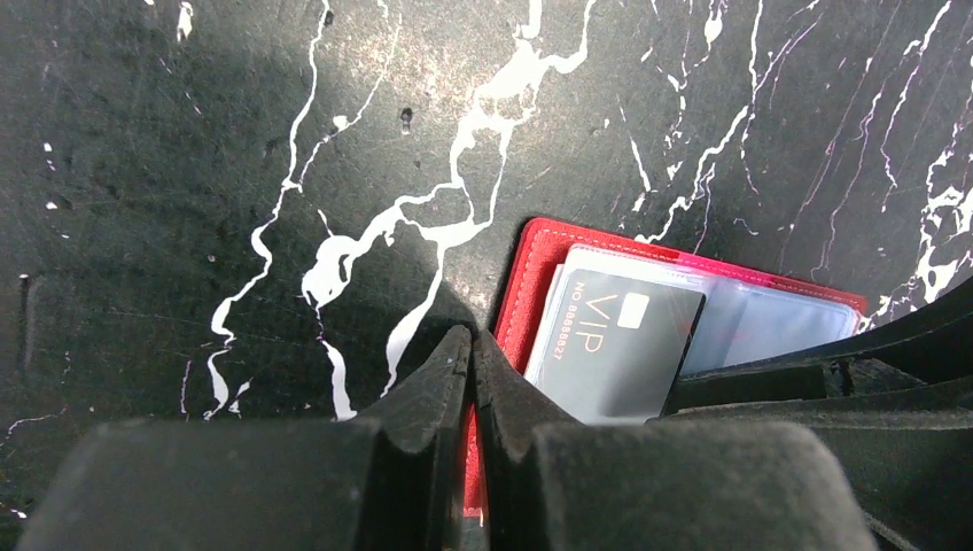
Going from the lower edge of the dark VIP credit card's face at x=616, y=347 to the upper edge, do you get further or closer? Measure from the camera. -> closer
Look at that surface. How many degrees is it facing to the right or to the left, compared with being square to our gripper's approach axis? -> right by 20°
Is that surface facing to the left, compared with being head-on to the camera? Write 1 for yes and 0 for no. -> 0
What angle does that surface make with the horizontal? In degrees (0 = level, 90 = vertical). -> 5°
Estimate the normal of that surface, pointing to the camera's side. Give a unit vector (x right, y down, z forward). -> x=0.31, y=0.24, z=-0.92
